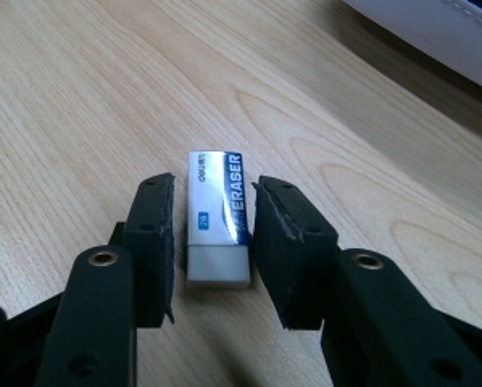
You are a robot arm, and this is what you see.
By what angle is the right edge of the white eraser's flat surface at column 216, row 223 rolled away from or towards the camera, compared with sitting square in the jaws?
away from the camera by 1 degree
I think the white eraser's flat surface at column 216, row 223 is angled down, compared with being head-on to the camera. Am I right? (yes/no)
no
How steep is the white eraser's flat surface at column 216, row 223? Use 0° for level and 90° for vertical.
5 degrees
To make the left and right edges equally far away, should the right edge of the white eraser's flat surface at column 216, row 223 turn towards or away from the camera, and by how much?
turn it towards the camera by 7 degrees
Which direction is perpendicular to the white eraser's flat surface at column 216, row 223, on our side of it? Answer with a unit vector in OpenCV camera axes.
x=0.17, y=-0.44, z=-0.88
